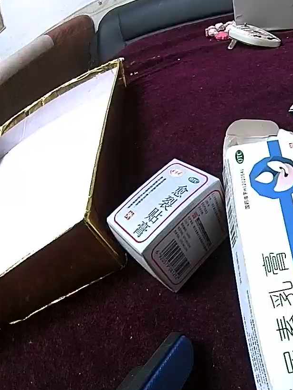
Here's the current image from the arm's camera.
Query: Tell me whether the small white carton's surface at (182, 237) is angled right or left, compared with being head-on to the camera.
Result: Right
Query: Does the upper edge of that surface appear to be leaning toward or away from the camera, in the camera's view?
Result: Toward
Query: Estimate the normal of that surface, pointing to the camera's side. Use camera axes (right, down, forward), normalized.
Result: x=0.44, y=0.30, z=-0.85
